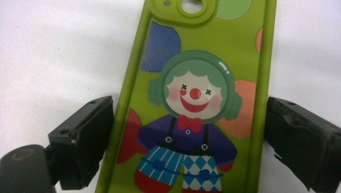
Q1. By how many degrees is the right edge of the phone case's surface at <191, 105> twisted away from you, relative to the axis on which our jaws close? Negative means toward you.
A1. -1

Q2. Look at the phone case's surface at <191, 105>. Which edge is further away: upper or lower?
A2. upper

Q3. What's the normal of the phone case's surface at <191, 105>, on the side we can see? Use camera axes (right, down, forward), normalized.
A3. [0.00, -0.19, -0.98]

